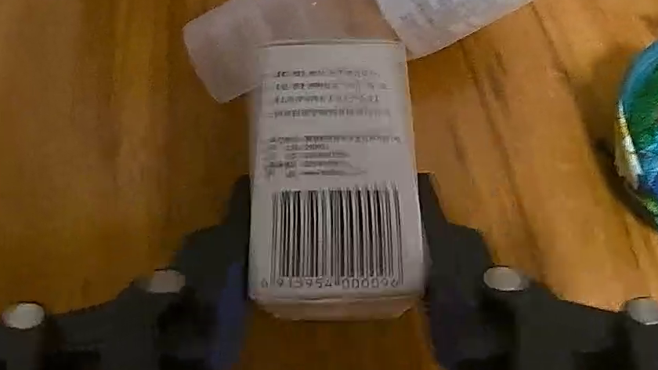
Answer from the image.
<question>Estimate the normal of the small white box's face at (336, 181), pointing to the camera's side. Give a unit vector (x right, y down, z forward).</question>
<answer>[-0.01, -0.30, -0.95]</answer>
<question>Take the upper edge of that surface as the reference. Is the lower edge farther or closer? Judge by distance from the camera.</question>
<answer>closer</answer>
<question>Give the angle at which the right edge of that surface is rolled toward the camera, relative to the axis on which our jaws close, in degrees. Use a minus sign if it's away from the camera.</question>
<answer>0</answer>
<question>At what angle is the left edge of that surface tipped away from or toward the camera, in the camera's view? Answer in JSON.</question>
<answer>{"direction": "none", "degrees": 0}</answer>
